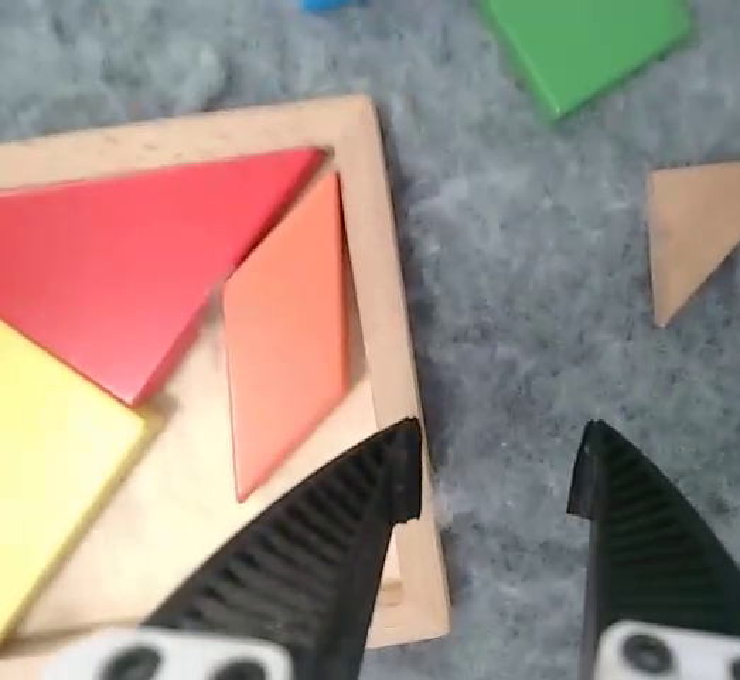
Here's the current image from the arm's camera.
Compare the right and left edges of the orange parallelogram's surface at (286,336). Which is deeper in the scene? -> left
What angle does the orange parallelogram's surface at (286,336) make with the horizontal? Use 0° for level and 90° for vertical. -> 1 degree
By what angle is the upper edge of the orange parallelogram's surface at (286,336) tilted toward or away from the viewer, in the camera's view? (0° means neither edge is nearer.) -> toward by 6 degrees
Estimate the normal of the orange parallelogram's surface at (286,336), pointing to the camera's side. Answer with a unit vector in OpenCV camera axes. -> [-0.14, 0.10, -0.99]
